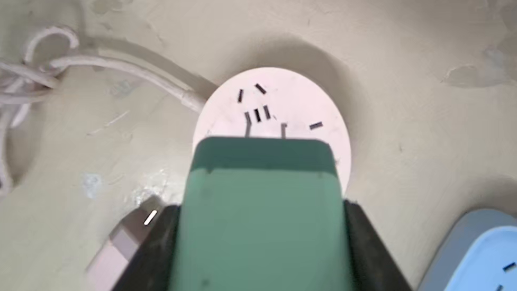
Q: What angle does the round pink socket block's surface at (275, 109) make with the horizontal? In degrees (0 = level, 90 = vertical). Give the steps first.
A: Normal (right, down, forward): [-0.17, 0.19, -0.97]
Up: [-0.16, 0.19, -0.97]
Result: 0 degrees
